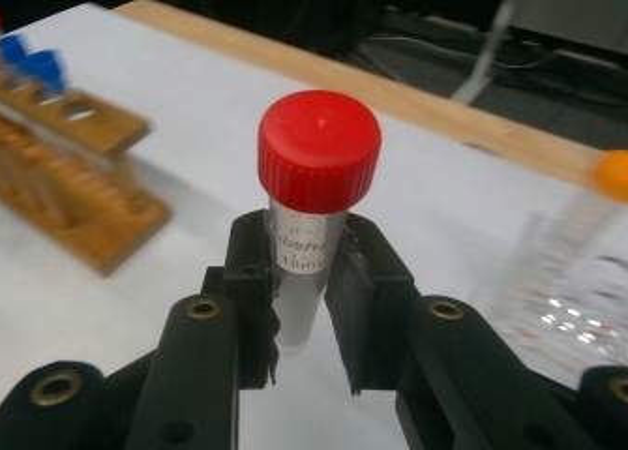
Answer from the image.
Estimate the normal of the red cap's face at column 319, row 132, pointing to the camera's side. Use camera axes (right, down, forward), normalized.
(0.11, -0.50, -0.86)
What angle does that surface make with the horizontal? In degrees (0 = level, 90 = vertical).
11 degrees
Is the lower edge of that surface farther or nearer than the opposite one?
nearer
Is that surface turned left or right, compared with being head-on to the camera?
right
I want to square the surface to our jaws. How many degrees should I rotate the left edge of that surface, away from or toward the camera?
turn it toward the camera by 1 degree
